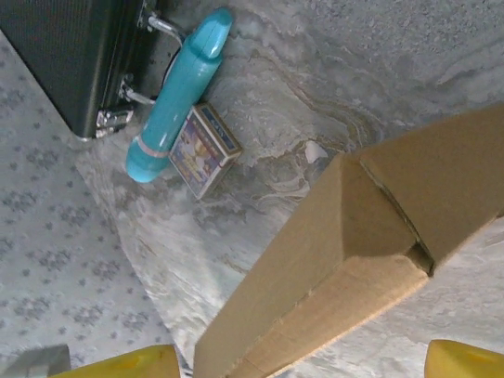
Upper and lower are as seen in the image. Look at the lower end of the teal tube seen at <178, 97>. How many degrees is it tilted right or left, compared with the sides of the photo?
29 degrees left
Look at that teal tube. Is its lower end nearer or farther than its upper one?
Farther
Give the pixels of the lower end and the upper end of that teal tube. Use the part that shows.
<133, 179> and <227, 9>
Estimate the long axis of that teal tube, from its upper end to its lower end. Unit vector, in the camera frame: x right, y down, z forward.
x=-0.50, y=0.49, z=0.72
